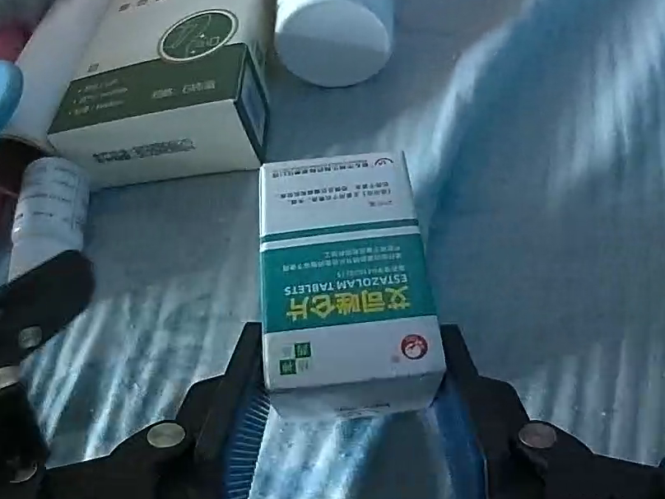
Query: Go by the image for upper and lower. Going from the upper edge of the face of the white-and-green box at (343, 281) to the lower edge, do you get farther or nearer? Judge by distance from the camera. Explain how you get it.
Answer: Normal (right, down, forward): [-0.10, -0.46, -0.88]
Result: Nearer.
